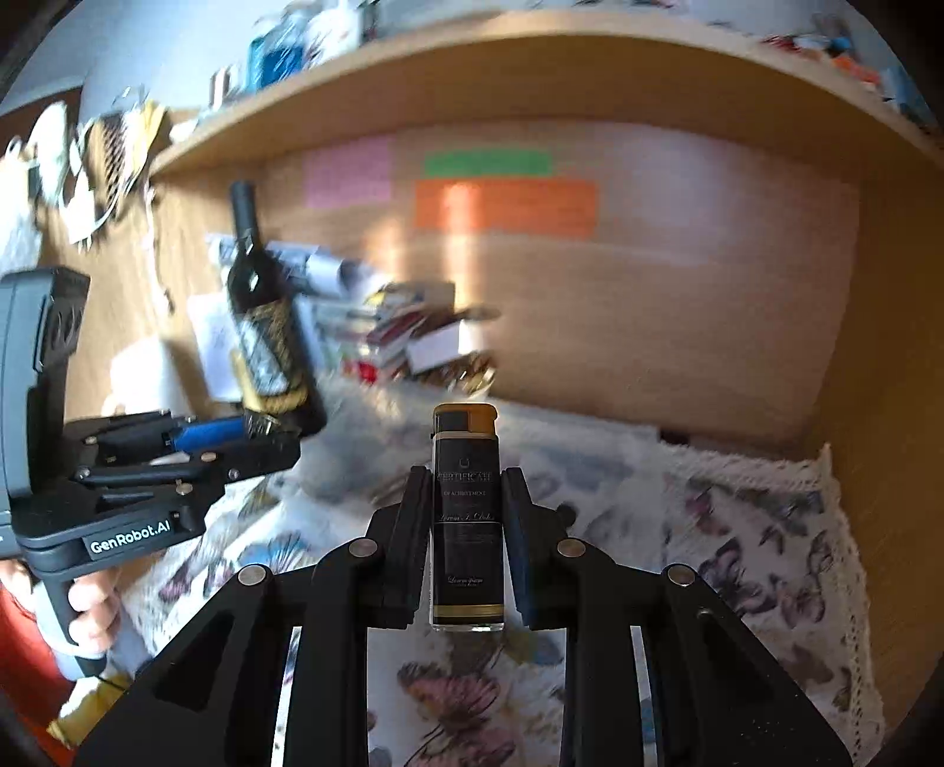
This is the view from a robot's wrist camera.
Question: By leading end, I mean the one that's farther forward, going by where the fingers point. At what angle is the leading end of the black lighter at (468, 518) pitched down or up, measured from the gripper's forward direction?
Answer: up by 43 degrees

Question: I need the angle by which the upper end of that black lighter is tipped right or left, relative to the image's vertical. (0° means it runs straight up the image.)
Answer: left by 1 degree

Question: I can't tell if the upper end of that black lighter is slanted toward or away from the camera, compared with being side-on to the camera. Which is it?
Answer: away from the camera

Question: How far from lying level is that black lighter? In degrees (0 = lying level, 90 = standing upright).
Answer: 26 degrees

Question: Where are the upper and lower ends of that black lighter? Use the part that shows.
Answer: (466, 403) and (469, 630)

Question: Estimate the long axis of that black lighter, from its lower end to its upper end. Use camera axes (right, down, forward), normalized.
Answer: x=-0.02, y=-0.84, z=0.55

